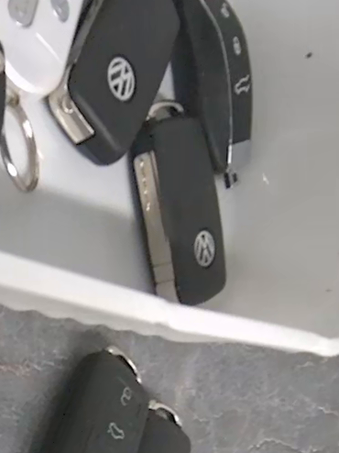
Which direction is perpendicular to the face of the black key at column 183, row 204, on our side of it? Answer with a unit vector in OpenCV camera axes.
(0.73, -0.21, -0.65)
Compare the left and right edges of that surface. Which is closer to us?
Left
